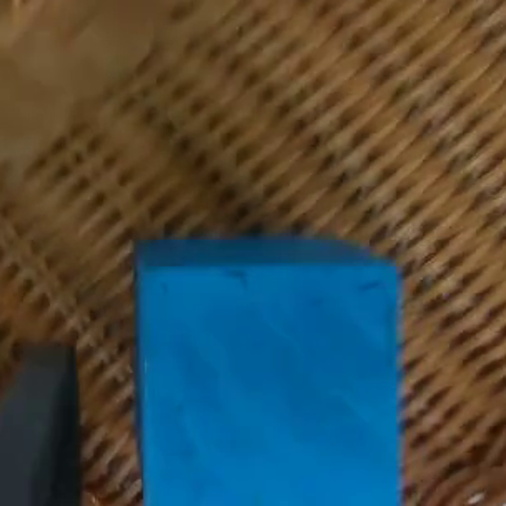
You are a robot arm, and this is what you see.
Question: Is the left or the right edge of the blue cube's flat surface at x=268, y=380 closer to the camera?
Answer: The left edge.

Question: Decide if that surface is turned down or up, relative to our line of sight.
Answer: Down.

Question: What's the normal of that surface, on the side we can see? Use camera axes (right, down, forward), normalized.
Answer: [0.17, 0.14, -0.98]

